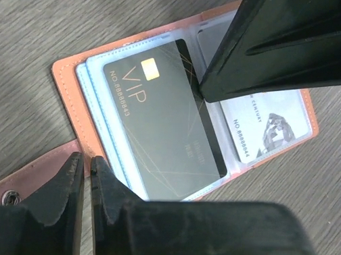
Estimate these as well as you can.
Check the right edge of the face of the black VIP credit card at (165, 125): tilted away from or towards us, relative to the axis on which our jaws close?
away
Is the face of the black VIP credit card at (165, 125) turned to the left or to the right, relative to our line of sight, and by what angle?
29 deg right
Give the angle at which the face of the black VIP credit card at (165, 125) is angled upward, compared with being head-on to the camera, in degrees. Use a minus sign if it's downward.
0
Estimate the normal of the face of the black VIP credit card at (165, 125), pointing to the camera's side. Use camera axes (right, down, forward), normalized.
(0.50, 0.00, -0.86)
